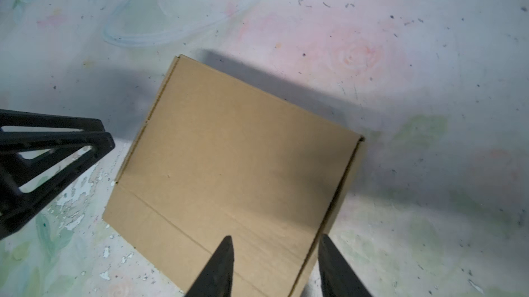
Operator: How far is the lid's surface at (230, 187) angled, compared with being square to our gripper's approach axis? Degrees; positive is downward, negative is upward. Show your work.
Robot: Normal (right, down, forward): x=-0.27, y=-0.09, z=-0.96
Fingers: x=0.03, y=-0.50, z=0.87
Result: -35
